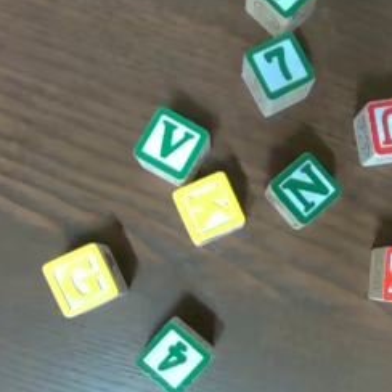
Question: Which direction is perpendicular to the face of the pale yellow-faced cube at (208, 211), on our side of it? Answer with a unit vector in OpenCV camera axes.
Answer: x=-0.05, y=-0.12, z=-0.99

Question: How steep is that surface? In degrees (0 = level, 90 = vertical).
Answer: 1 degree

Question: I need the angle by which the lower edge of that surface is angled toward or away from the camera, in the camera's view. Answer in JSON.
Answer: {"direction": "toward", "degrees": 5}

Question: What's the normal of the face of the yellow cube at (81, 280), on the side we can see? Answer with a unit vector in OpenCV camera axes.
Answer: x=-0.05, y=-0.14, z=-0.99

